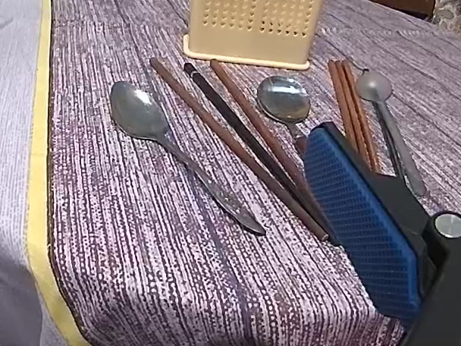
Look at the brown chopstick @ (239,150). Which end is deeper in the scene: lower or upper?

The upper end.

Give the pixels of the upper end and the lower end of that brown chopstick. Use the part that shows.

(151,59) and (326,239)

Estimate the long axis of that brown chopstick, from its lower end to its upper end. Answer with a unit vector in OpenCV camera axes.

x=-0.52, y=-0.59, z=0.63

